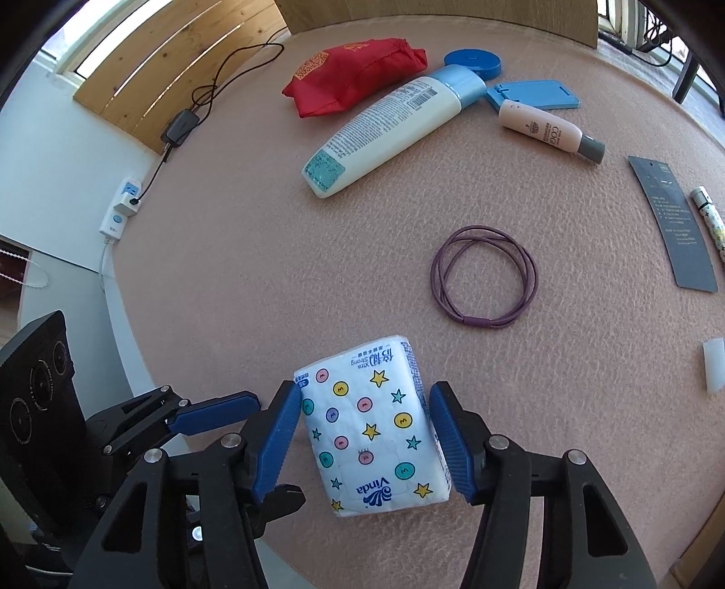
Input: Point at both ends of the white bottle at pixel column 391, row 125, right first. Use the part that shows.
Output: column 479, row 74 and column 309, row 187
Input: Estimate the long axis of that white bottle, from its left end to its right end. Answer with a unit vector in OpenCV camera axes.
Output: (0.78, -0.59, -0.21)
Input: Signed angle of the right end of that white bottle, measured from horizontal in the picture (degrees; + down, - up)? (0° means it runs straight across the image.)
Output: -34
